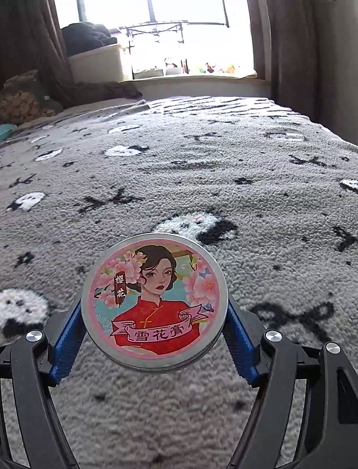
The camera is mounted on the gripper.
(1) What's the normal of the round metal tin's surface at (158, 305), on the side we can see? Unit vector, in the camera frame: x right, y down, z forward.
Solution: [-0.02, -0.62, -0.79]
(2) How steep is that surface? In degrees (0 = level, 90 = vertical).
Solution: 9°.
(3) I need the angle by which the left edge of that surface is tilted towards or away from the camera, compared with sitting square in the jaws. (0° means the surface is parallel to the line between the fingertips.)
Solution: Away by 7°.
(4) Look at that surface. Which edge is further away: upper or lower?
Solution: Upper.
